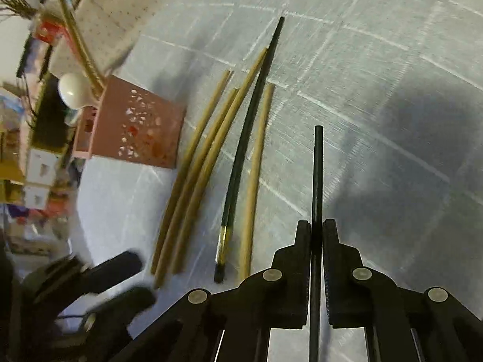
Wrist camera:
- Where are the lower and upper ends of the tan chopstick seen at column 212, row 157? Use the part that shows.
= column 173, row 272 and column 267, row 48
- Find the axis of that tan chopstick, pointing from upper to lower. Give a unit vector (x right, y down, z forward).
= [-0.39, 0.90, 0.19]
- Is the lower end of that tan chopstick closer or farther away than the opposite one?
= Farther away
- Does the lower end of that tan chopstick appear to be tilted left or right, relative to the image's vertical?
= Left
